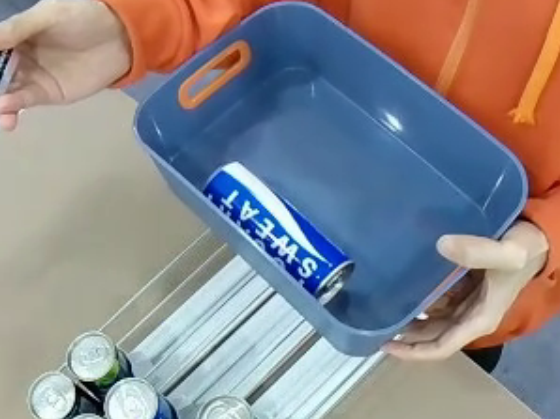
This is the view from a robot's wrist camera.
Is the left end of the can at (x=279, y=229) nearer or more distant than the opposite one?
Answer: more distant
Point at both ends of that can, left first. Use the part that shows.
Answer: (x=215, y=173) and (x=343, y=286)
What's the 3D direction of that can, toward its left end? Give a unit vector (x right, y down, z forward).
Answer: x=-0.70, y=-0.61, z=0.36
